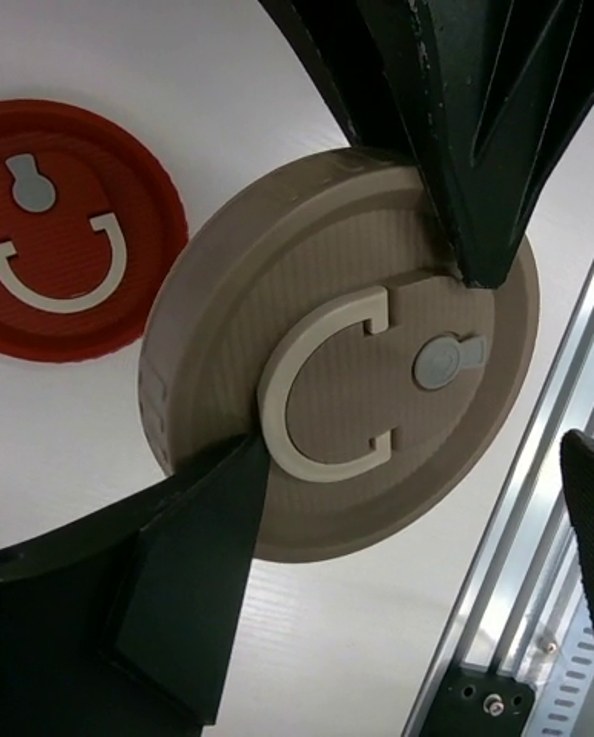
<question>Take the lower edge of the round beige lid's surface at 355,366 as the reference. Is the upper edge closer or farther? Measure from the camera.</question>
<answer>Closer.</answer>
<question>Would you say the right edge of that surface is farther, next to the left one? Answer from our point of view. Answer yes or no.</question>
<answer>Yes.</answer>
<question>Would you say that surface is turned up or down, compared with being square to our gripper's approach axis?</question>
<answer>Up.</answer>
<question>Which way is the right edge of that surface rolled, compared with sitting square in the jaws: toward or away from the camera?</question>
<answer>Away.</answer>
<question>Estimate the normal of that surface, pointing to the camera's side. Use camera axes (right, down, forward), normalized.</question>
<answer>(0.46, 0.40, -0.80)</answer>
